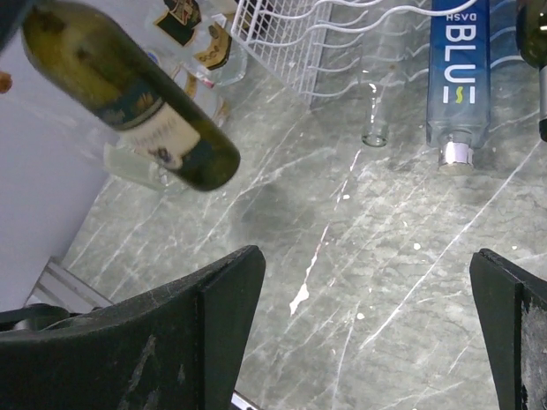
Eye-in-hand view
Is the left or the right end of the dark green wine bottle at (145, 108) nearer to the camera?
Left.
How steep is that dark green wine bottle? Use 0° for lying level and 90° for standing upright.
78 degrees.
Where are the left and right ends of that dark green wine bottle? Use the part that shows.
(30, 8) and (228, 180)
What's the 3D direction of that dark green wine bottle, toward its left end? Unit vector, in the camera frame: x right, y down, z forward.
x=-0.55, y=-0.52, z=-0.65
